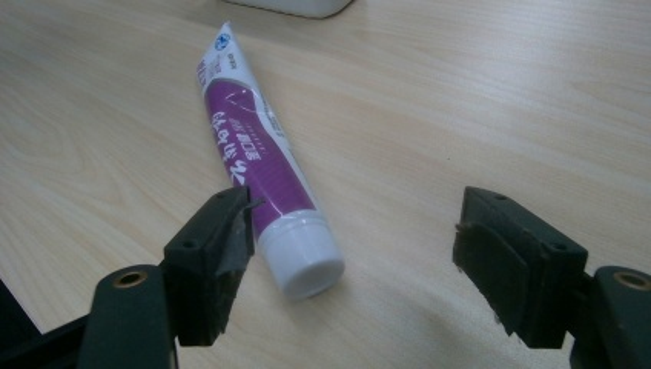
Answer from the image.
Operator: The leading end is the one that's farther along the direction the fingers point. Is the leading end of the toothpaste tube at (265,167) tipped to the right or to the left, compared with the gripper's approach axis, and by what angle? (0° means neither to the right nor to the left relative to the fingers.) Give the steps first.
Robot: Ends: upper (200,32); lower (324,289)
Axis, lower to upper (right, down, forward): [-0.42, -0.68, 0.60]
Fingers: [-0.01, -0.31, 0.95]
Result: 28° to the left
